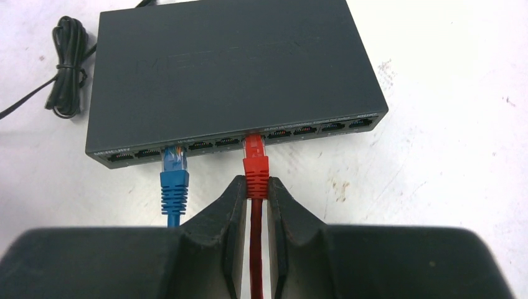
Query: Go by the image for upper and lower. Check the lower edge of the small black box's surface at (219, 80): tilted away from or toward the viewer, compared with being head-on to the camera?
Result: toward
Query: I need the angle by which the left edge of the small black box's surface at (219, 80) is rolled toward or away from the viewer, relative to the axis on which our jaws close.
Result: 0 degrees
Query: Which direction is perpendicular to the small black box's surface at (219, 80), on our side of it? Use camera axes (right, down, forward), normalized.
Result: [0.02, -0.33, -0.94]
